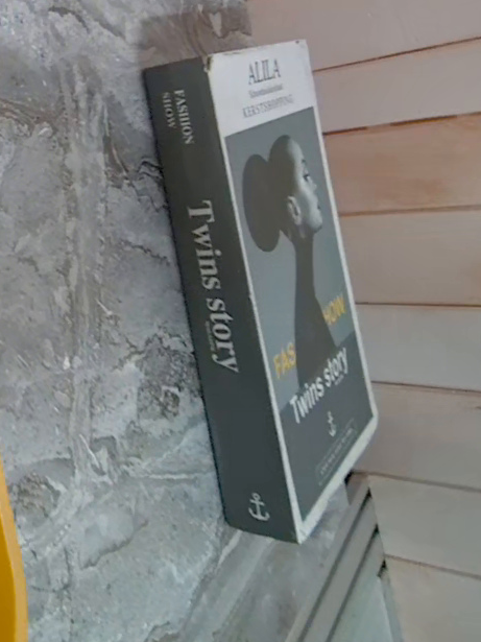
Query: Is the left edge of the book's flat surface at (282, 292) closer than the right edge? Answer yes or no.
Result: yes
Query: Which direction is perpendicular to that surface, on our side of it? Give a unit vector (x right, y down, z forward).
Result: [0.92, 0.01, -0.39]
